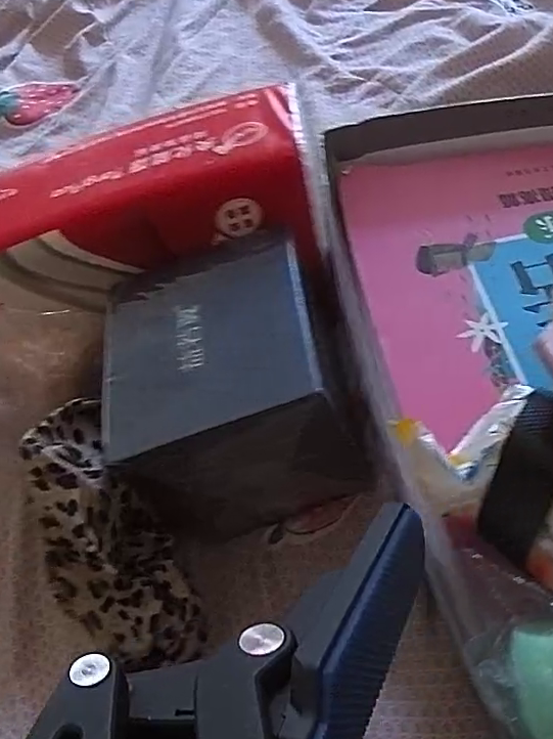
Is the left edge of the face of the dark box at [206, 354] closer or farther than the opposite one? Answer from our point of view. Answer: farther
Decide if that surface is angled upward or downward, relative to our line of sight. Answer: up
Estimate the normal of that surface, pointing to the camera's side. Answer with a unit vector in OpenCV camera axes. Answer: (-0.31, -0.55, -0.78)
